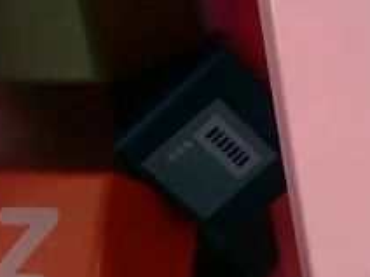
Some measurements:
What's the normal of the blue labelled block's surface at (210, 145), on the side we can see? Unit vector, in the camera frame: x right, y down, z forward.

x=0.25, y=0.03, z=-0.97

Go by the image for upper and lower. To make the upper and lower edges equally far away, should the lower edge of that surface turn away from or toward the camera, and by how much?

turn it 2° toward the camera

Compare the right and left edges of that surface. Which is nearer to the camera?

left

